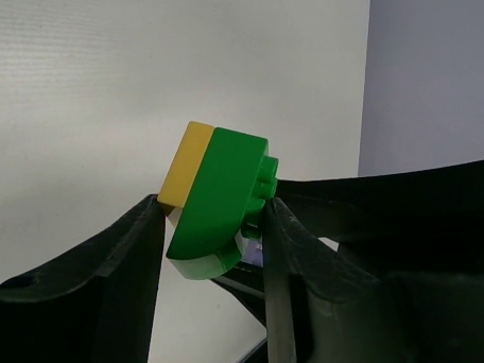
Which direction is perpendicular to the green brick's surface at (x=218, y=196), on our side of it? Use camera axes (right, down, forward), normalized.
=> x=-0.04, y=-0.36, z=-0.93
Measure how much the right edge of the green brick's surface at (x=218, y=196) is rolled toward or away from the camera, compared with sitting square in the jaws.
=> 4 degrees toward the camera
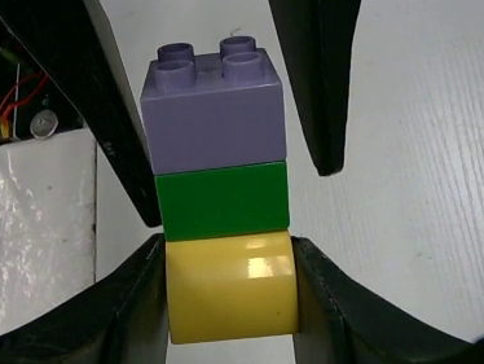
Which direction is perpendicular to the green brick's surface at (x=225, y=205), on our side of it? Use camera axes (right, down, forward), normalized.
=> x=0.08, y=0.43, z=-0.90
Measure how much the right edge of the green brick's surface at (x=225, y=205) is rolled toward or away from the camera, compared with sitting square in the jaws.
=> 4 degrees away from the camera
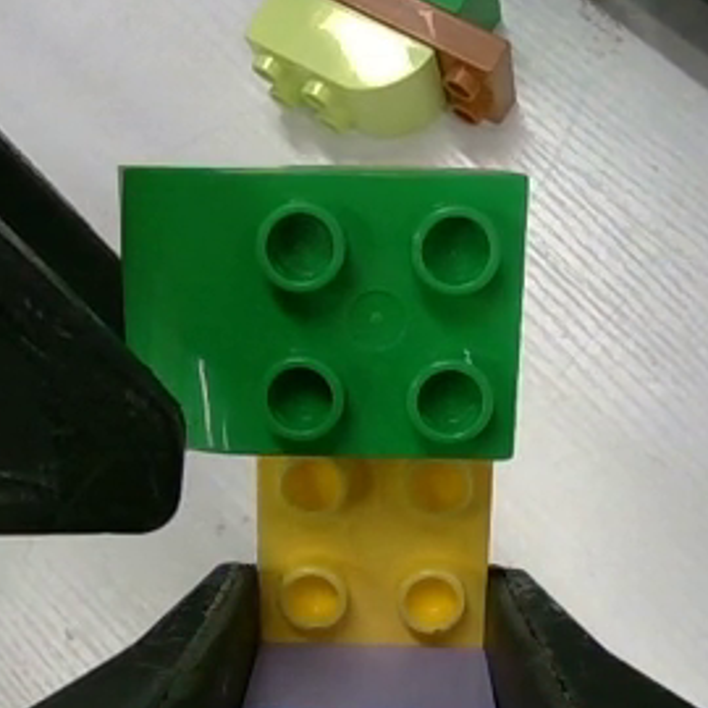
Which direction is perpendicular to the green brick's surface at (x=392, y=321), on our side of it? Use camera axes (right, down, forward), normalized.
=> x=-0.07, y=0.12, z=-0.99
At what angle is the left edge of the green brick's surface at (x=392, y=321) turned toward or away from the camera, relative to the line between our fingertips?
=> 2 degrees away from the camera
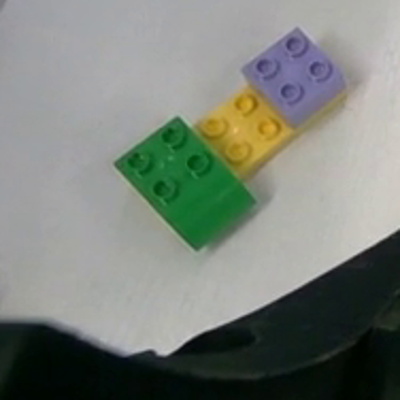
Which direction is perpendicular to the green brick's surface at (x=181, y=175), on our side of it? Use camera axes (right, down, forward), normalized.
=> x=-0.14, y=-0.22, z=-0.97
